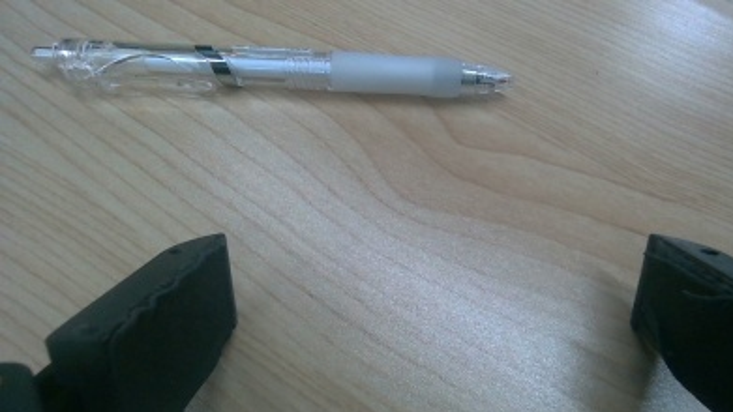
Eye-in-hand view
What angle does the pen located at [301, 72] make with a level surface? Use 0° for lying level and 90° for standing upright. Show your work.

Ends: left [35, 64]; right [511, 79]
Axis, right to left (right, down, forward): (-0.99, -0.05, 0.13)
Up: (-0.07, -0.48, -0.88)
Result: 1°

